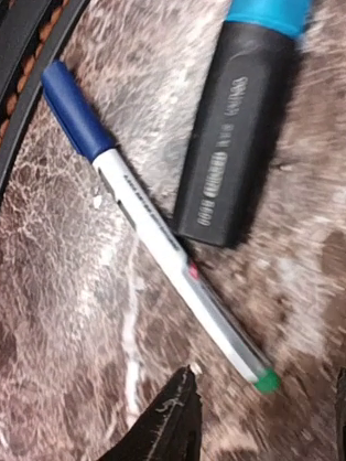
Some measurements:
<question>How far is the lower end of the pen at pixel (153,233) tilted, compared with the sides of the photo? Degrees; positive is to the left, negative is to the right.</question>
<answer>-34</answer>
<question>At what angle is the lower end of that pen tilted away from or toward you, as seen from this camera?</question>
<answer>5 degrees toward</answer>
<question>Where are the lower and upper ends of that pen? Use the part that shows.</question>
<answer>(273,390) and (50,63)</answer>
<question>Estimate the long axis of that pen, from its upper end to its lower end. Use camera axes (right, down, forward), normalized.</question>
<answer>[0.57, 0.82, -0.05]</answer>
